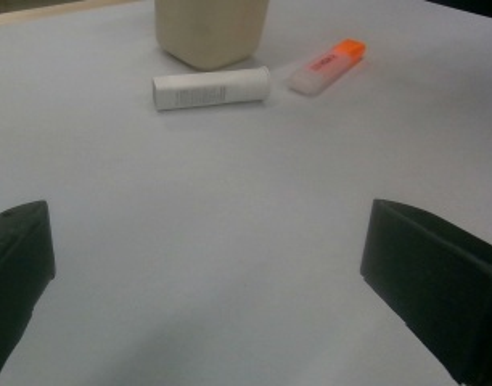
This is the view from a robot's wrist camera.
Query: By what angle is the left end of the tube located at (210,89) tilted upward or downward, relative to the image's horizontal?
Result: 7° down
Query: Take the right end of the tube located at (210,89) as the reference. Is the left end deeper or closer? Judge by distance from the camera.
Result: closer
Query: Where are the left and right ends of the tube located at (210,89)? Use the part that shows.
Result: (152,96) and (269,82)
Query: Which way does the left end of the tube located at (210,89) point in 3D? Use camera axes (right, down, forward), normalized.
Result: [-0.93, 0.16, -0.32]
